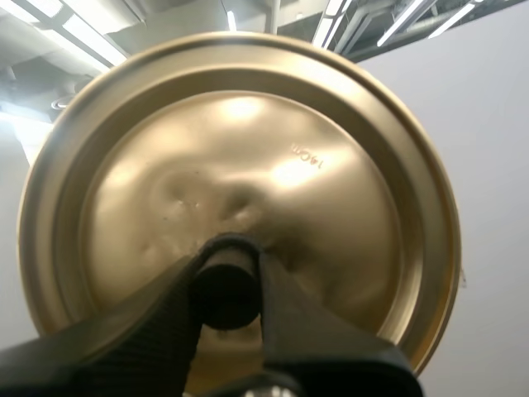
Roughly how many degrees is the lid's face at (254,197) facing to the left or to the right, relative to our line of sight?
5° to the left

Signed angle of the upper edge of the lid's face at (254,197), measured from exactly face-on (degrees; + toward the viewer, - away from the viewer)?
5

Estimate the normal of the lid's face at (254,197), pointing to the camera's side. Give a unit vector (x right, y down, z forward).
(-0.05, 0.09, -0.99)

